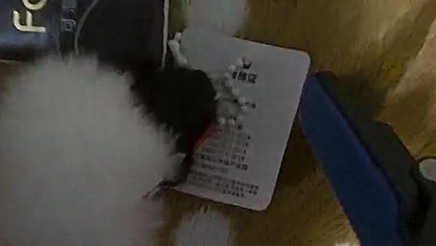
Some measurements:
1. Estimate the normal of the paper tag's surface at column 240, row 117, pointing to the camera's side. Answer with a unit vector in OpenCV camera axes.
(0.02, 0.19, -0.98)
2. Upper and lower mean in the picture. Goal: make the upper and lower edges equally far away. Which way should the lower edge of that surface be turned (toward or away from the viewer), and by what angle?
turn it toward the viewer by 10°
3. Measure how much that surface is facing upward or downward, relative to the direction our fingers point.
up by 25°
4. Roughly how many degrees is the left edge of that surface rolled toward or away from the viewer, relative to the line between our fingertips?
away by 10°
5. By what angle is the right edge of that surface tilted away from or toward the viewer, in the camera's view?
away by 4°
